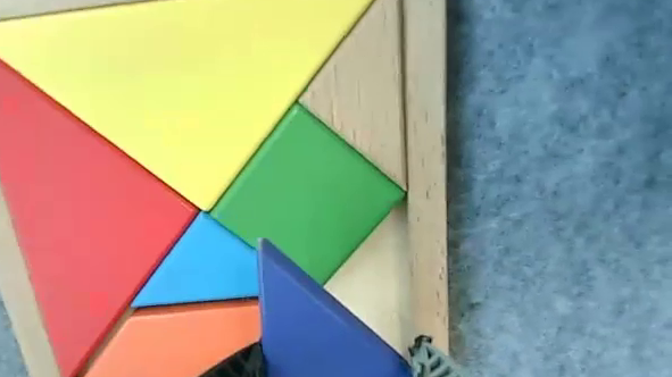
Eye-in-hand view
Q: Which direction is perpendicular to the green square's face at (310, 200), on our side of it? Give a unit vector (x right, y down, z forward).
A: [0.05, 0.31, -0.95]
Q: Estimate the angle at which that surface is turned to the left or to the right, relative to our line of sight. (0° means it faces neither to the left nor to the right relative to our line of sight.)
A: 0 degrees
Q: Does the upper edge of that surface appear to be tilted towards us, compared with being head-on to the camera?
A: yes
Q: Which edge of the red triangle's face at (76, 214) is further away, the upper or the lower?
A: lower
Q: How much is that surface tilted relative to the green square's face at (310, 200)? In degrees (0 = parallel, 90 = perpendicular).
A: 2 degrees
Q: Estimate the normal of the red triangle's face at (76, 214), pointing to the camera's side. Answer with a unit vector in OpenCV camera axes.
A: [0.01, 0.30, -0.95]
